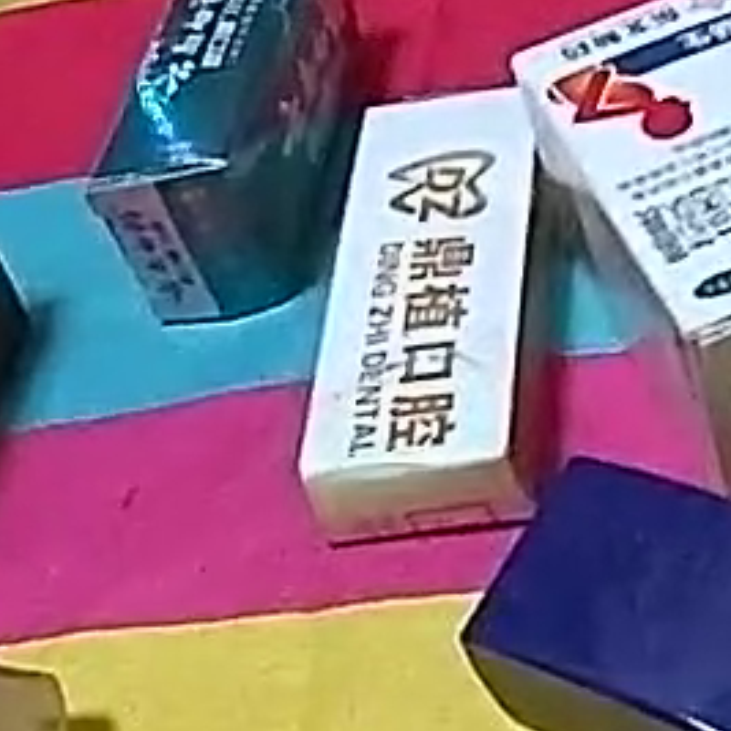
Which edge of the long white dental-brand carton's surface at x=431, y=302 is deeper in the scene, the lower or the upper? upper
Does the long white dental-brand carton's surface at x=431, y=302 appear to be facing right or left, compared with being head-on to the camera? left
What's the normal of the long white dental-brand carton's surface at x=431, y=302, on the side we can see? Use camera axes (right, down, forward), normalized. x=-0.29, y=-0.67, z=-0.69
